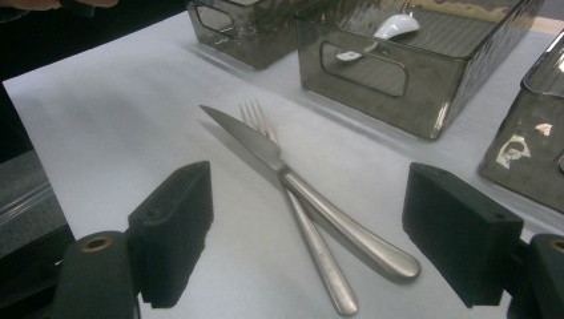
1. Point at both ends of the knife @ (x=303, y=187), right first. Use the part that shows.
(x=411, y=283) and (x=205, y=100)
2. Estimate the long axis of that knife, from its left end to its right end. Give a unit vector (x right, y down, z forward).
x=0.65, y=0.57, z=-0.50
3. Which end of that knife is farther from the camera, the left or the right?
left
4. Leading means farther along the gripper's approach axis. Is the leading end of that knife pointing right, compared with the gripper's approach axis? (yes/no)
no
